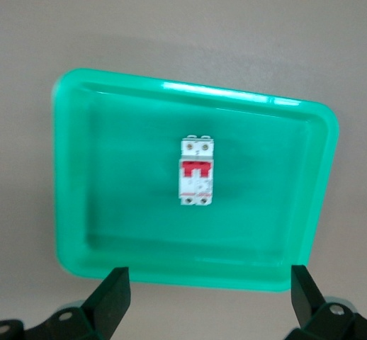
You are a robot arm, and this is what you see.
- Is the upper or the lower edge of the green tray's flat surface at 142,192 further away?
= Lower.
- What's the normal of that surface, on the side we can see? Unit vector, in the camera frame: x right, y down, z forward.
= x=-0.09, y=0.25, z=-0.96
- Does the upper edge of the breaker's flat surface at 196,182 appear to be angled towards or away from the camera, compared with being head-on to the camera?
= Towards.
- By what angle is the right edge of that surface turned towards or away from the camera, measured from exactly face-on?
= Towards by 1 degree.
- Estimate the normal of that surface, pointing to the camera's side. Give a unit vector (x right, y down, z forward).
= x=-0.06, y=0.28, z=-0.96
